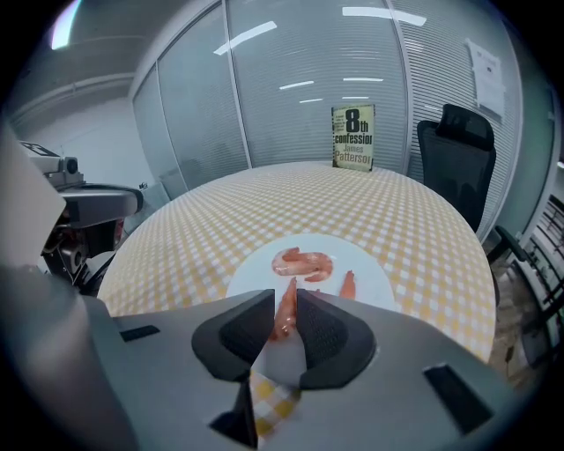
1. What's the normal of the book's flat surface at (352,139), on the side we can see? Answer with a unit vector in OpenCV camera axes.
[-0.79, 0.41, -0.45]
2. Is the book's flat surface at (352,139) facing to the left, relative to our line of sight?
yes
